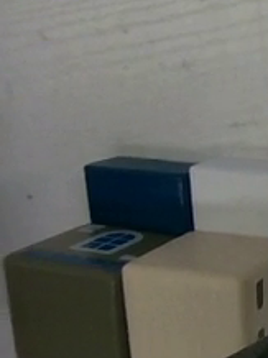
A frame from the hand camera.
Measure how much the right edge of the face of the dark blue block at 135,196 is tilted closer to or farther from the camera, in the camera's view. 35° closer to the camera
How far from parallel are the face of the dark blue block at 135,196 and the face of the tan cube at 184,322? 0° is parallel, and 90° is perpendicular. 4°
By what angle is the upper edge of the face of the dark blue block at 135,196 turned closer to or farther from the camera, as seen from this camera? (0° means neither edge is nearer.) 13° closer to the camera
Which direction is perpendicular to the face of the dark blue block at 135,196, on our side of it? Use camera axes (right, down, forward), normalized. [-0.57, 0.16, -0.80]
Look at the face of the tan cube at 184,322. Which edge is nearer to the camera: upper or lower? the upper edge
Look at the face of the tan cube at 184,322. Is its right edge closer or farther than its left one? closer
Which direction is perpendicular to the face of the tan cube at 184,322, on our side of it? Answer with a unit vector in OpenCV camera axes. [-0.52, 0.21, -0.83]
